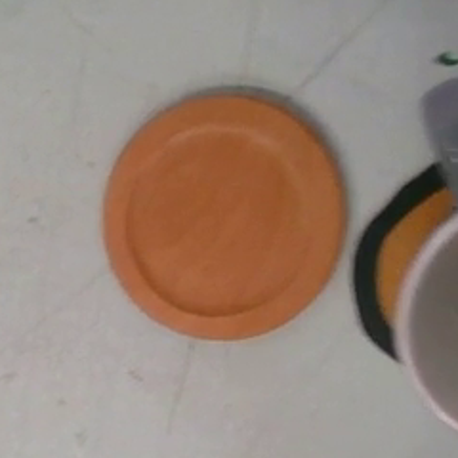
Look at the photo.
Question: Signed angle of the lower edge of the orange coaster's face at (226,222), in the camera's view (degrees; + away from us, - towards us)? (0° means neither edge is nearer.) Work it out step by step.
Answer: Normal (right, down, forward): x=-0.16, y=0.10, z=-0.98
Result: 5

